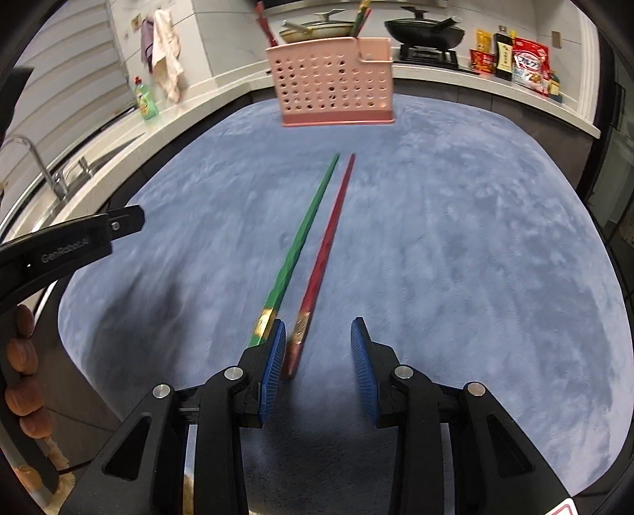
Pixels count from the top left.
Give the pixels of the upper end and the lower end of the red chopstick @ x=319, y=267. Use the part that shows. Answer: x=353, y=154 and x=285, y=380
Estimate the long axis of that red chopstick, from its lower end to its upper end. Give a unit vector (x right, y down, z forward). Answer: x=0.24, y=-0.76, z=0.60
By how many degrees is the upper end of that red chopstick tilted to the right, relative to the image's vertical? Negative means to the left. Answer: 17
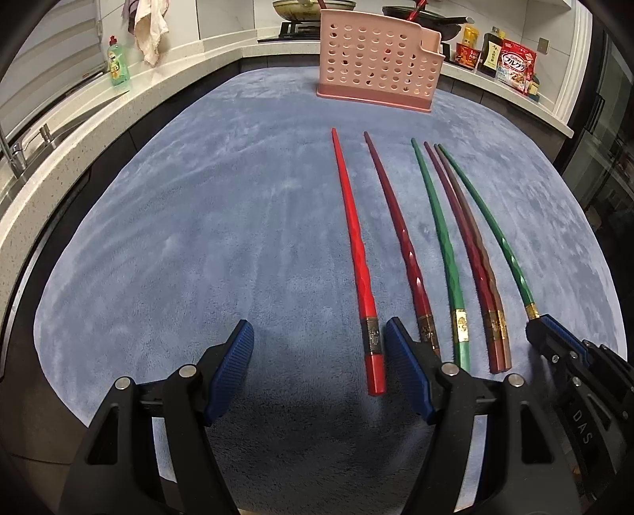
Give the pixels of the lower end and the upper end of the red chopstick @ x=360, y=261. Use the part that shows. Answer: x=377, y=395 and x=333, y=128
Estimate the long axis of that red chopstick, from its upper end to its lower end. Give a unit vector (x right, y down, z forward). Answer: x=0.05, y=0.83, z=-0.55
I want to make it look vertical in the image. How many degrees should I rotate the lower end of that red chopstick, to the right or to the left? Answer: Turn it 10° left
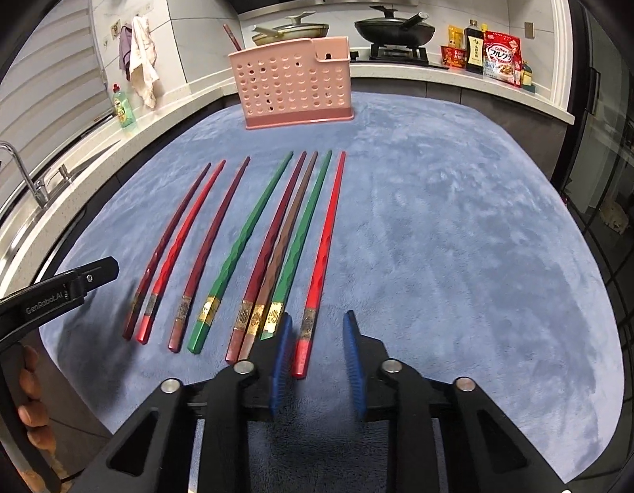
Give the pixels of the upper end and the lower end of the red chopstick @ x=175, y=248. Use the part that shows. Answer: x=224, y=160 and x=141, y=343
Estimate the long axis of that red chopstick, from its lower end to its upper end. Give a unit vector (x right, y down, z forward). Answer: x=0.01, y=-0.74, z=0.68
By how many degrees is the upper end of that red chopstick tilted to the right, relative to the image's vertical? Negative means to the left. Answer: 24
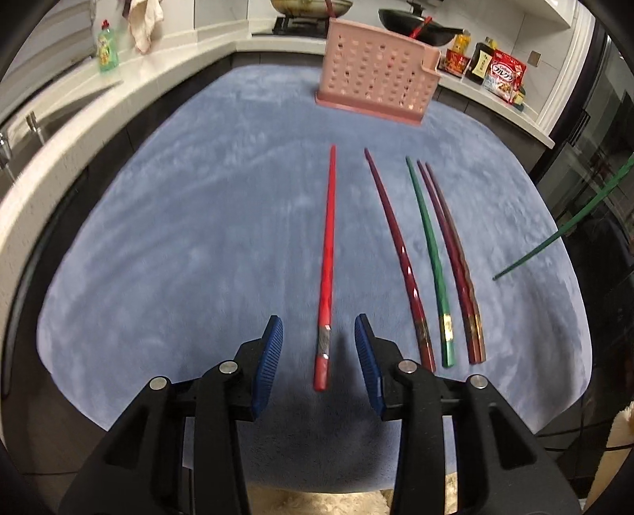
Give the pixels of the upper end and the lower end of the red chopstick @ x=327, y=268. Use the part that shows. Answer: x=333, y=145 and x=320, y=391
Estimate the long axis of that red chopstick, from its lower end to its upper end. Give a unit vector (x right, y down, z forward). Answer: x=0.07, y=-0.85, z=0.53
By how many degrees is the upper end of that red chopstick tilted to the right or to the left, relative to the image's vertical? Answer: 3° right
